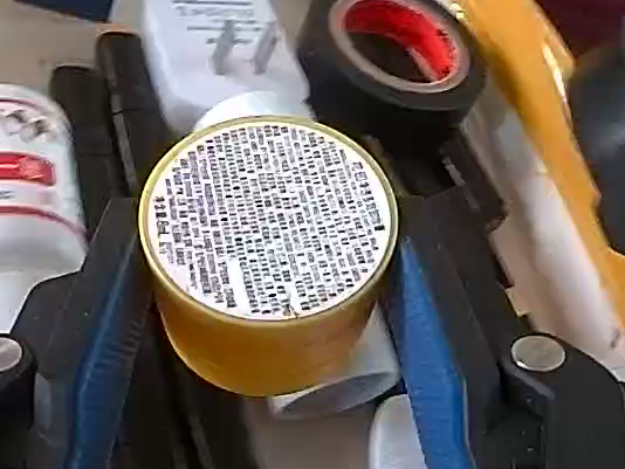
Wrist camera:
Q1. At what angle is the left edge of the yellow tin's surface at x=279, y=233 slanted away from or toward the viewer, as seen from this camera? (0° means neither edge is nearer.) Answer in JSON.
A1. {"direction": "toward", "degrees": 3}

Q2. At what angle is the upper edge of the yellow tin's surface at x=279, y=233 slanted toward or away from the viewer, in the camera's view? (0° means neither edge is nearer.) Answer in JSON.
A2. {"direction": "away", "degrees": 31}

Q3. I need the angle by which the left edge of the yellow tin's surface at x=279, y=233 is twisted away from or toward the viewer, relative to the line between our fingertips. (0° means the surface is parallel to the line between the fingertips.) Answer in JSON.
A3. {"direction": "toward", "degrees": 1}

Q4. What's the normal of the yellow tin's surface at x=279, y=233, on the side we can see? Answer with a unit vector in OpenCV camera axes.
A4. [0.08, -0.51, -0.86]

